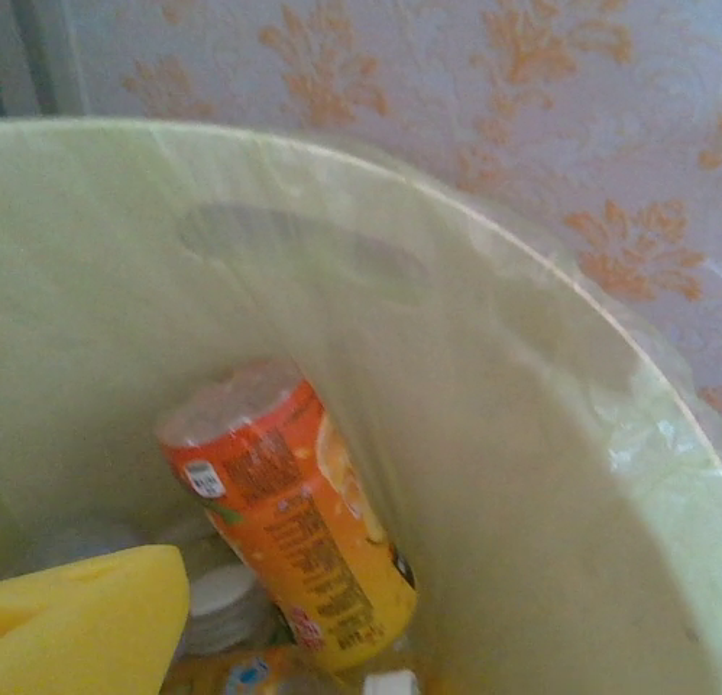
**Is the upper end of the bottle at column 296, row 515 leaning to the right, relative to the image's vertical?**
No

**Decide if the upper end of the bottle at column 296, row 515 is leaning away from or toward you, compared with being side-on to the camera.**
Toward

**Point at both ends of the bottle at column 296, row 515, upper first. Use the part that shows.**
column 213, row 383 and column 384, row 653

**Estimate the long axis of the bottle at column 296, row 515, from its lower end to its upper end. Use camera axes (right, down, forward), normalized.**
x=-0.40, y=-0.84, z=-0.36

